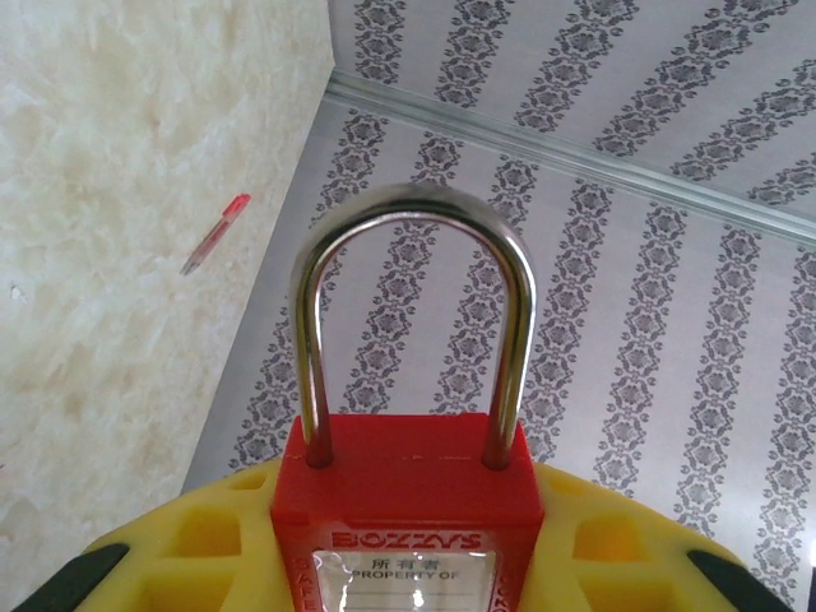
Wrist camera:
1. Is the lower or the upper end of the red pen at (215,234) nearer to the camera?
lower
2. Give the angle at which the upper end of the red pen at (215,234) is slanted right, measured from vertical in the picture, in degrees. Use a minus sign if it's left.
37
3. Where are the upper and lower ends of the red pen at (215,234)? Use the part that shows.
(246,193) and (183,275)
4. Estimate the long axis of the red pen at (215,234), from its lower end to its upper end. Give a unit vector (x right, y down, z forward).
(0.19, -0.69, 0.70)
